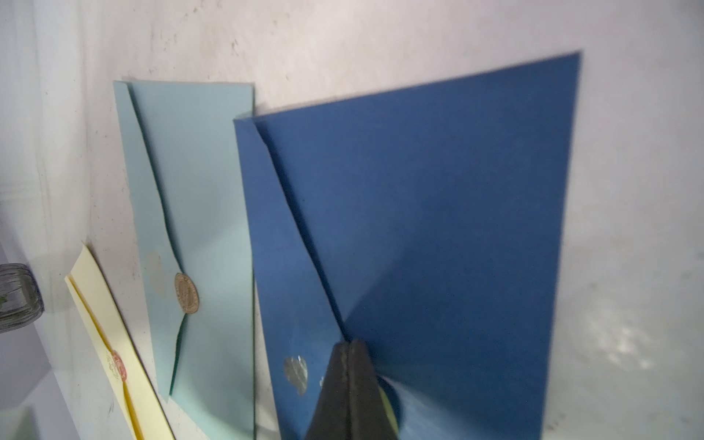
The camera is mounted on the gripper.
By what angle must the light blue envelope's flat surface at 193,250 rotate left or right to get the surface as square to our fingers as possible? Turn it right by 28 degrees.
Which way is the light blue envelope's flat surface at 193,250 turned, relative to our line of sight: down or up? Down.
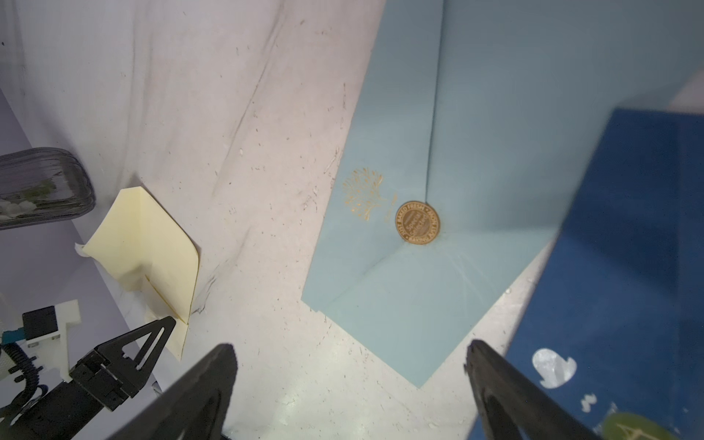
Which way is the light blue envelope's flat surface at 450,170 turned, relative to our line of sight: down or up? Down.
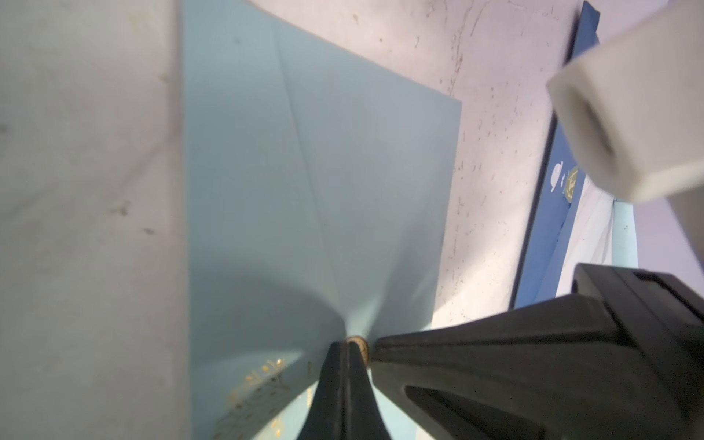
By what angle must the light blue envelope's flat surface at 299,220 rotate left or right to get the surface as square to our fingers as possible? Turn it left by 35 degrees.
